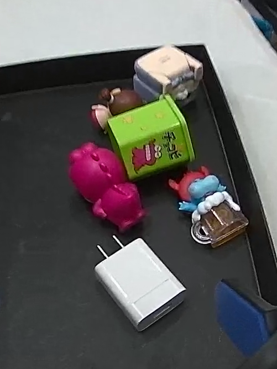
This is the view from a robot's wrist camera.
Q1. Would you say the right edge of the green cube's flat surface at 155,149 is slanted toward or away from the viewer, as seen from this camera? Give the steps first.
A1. Normal (right, down, forward): [0.21, 0.37, -0.90]
Result: Away from the viewer

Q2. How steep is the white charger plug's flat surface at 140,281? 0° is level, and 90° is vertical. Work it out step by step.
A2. Normal (right, down, forward): [-0.08, -0.59, -0.80]
Up: [-0.07, -0.61, -0.79]
Result: 2°

